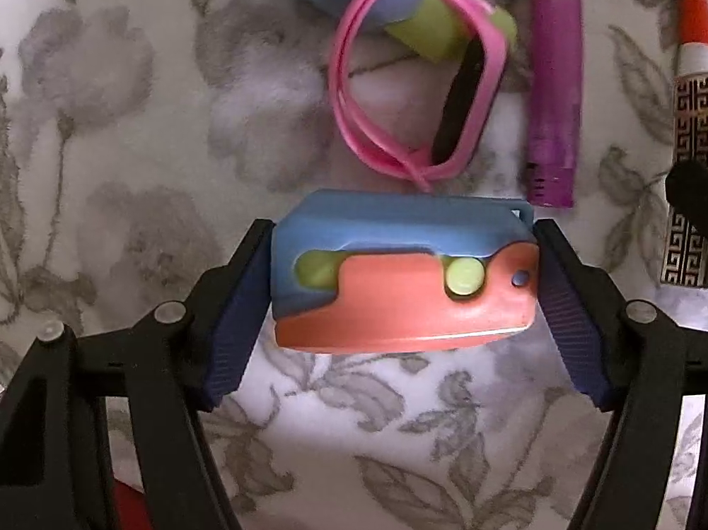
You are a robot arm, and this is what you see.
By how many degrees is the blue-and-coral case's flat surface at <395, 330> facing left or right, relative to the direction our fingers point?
3 degrees right
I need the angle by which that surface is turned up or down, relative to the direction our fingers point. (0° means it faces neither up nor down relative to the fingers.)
25 degrees up
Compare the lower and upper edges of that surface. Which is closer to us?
Upper
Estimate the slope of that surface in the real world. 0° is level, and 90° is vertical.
8 degrees
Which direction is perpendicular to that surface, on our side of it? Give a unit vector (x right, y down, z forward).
[-0.04, 0.18, -0.98]
